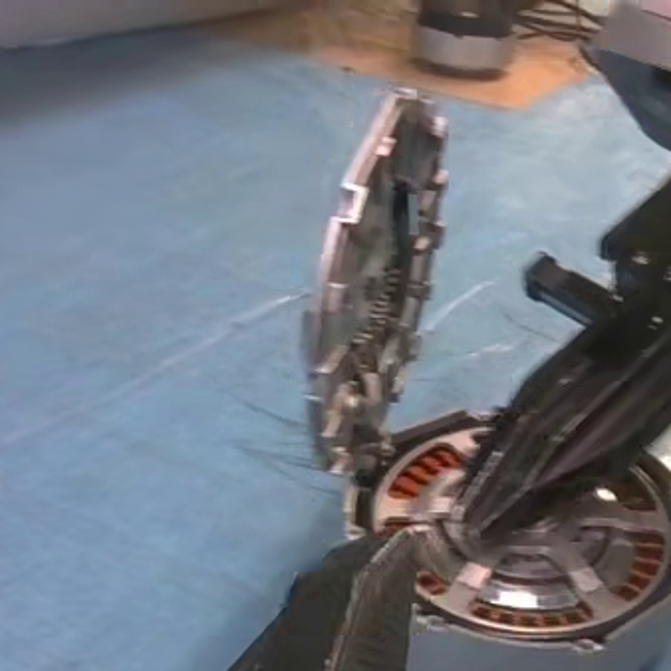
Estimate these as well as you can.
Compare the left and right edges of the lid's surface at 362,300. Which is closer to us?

left

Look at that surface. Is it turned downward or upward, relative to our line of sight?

down

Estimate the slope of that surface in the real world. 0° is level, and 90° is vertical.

88 deg

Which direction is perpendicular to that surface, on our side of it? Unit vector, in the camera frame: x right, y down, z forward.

x=0.92, y=0.21, z=-0.33

